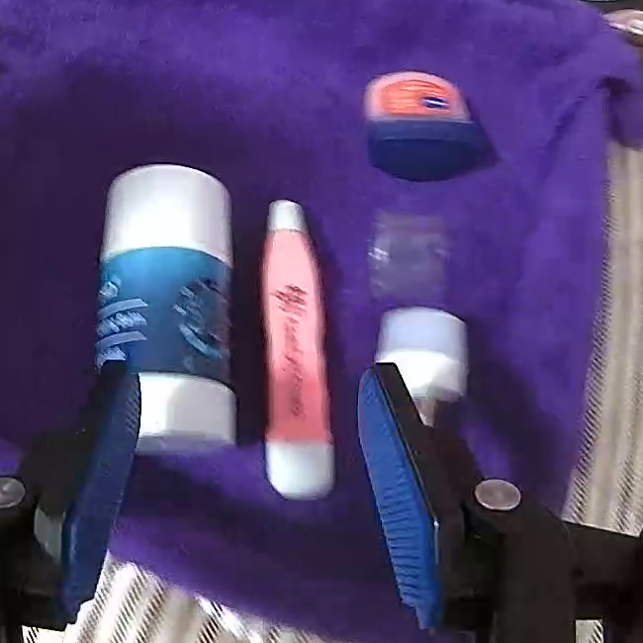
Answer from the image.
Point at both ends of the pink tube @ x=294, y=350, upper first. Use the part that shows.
x=288, y=200 and x=299, y=499
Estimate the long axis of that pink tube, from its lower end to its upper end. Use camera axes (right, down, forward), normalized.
x=-0.06, y=-0.94, z=0.34
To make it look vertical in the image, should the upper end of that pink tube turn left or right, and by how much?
Turn it 2 degrees right.
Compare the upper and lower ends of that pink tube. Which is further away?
The upper end.
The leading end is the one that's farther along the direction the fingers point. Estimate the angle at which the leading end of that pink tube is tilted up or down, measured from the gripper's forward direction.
46 degrees up.
